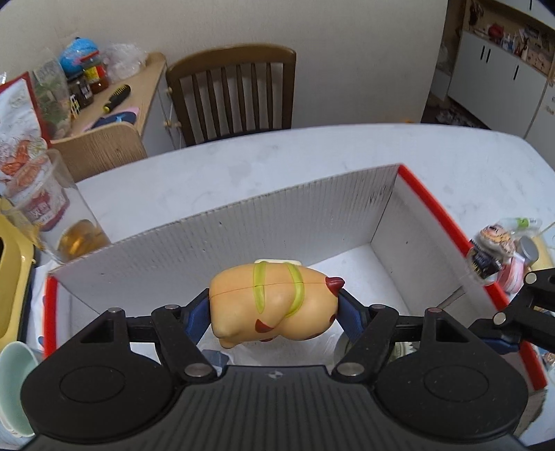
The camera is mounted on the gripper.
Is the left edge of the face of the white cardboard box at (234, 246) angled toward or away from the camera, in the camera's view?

Toward.

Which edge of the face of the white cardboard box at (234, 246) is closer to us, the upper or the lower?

Upper.

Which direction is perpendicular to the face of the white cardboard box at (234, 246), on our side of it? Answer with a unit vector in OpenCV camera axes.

[0.36, 0.69, -0.62]

